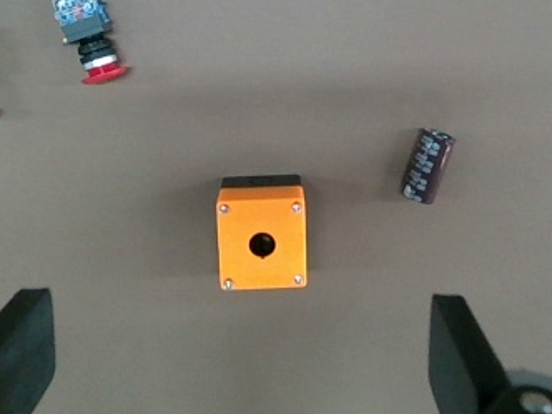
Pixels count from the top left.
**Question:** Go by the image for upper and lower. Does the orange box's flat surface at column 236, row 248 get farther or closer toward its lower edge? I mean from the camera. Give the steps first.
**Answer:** Normal (right, down, forward): x=0.04, y=0.35, z=-0.94
Result: farther

